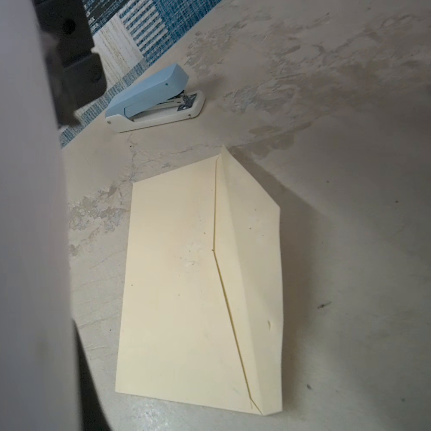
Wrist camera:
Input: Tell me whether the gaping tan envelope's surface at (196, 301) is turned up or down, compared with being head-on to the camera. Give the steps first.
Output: Normal (right, down, forward): (-0.35, -0.54, -0.77)
Result: up
